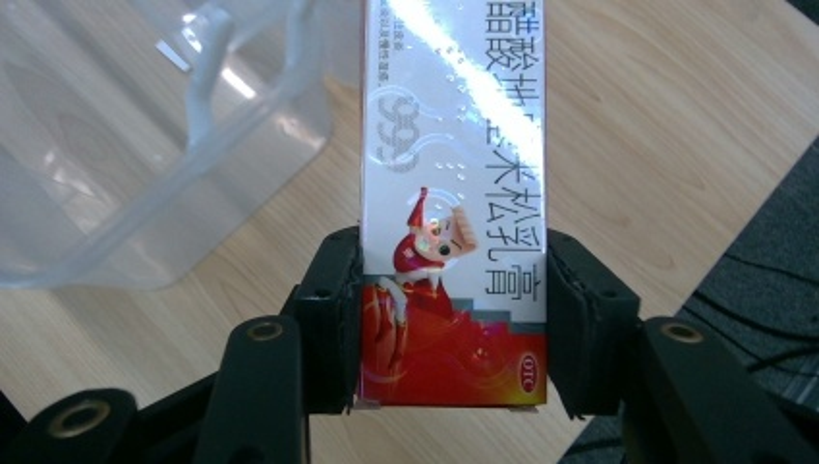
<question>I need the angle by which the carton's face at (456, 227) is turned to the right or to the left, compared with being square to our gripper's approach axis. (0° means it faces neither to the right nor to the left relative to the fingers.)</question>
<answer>Left by 2°</answer>
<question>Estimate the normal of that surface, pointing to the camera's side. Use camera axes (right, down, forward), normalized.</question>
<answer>(-0.03, -0.10, -0.99)</answer>
